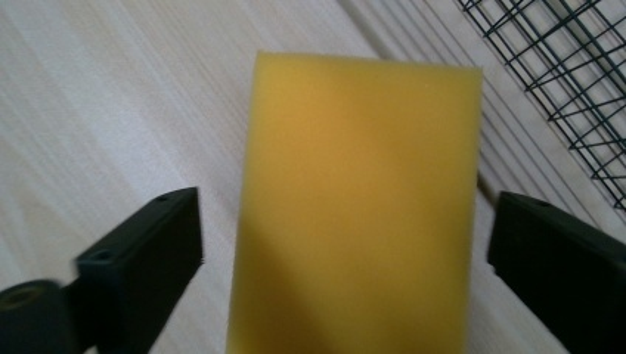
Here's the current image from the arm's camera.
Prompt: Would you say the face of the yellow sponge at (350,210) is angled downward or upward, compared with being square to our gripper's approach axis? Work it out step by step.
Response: Normal (right, down, forward): x=-0.02, y=-0.03, z=-1.00
Fingers: x=-0.01, y=-0.31, z=0.95
Result: Up

